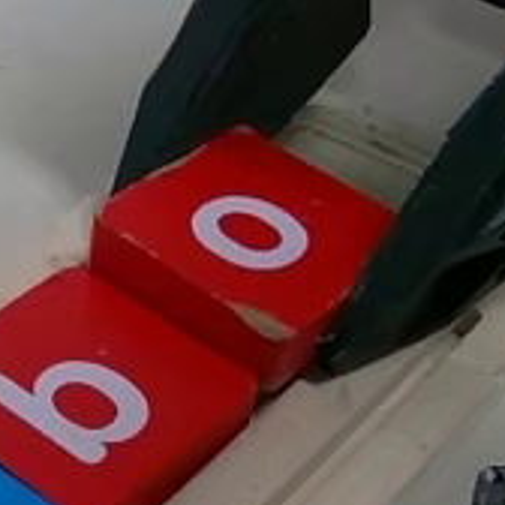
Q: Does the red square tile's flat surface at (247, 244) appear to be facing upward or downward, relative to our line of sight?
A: Up.
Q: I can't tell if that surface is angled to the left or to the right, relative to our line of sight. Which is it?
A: Right.
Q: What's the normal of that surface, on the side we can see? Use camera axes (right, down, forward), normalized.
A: (0.18, -0.76, -0.63)
